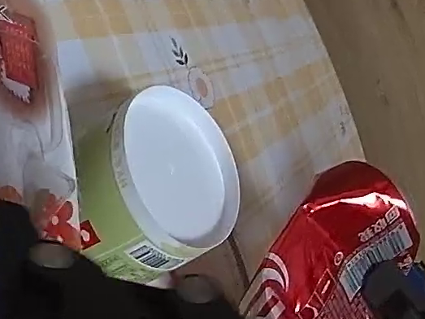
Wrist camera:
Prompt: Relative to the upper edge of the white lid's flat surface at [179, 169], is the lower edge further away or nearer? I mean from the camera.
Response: Nearer.

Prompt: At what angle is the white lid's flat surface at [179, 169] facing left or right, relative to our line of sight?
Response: 48° right.

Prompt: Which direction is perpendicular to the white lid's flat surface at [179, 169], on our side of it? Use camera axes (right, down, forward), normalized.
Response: x=0.74, y=-0.34, z=-0.58

